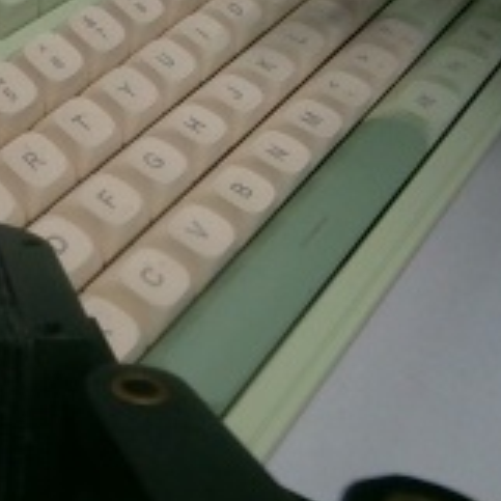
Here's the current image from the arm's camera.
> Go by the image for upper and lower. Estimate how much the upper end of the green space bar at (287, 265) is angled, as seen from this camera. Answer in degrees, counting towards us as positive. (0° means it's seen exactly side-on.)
-49
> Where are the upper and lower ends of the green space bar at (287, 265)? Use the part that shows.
(411, 121) and (177, 391)
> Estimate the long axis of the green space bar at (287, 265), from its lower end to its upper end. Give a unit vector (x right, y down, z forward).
x=0.45, y=-0.54, z=0.71
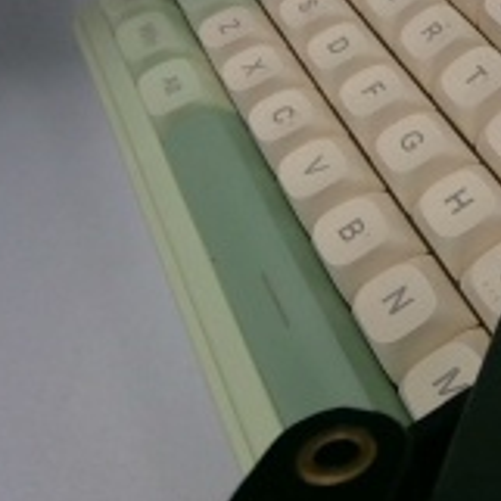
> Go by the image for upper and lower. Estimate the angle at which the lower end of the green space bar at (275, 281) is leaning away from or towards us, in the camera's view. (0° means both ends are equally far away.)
Towards by 41 degrees
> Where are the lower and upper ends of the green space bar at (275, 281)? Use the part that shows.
(358, 451) and (192, 109)
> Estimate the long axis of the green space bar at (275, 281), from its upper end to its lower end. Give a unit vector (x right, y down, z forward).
x=0.31, y=0.69, z=-0.65
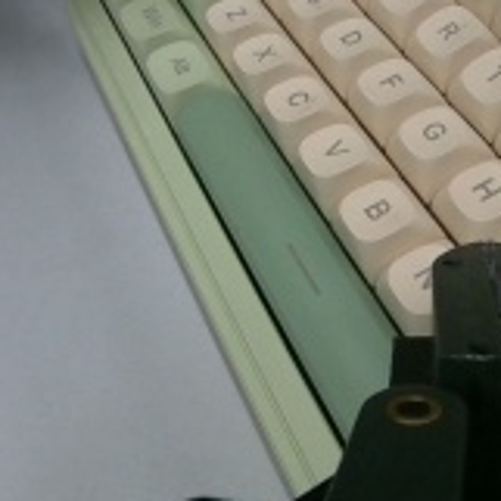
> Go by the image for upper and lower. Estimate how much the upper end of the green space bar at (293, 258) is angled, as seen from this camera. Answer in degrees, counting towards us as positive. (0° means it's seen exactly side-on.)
-40
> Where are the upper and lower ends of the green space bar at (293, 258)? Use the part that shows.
(200, 94) and (382, 414)
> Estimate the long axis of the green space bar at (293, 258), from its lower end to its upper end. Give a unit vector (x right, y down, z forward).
x=-0.35, y=-0.69, z=0.63
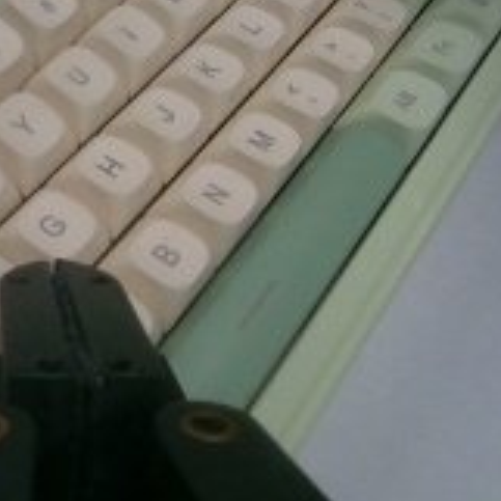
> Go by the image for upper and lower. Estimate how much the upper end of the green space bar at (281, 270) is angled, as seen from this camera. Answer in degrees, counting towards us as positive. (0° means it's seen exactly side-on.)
-43
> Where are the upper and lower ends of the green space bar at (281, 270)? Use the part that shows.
(379, 131) and (193, 396)
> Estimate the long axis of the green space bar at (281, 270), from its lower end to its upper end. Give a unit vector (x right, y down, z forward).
x=0.43, y=-0.62, z=0.66
